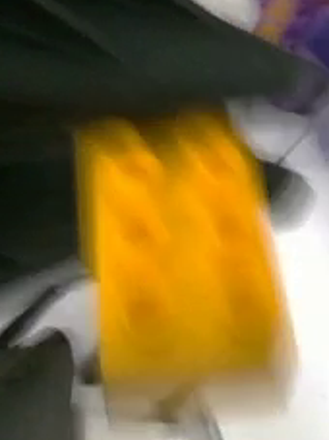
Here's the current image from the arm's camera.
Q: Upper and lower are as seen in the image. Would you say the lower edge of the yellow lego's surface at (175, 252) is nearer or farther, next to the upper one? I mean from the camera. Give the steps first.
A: Normal (right, down, forward): x=-0.13, y=-0.51, z=-0.85
Result: nearer
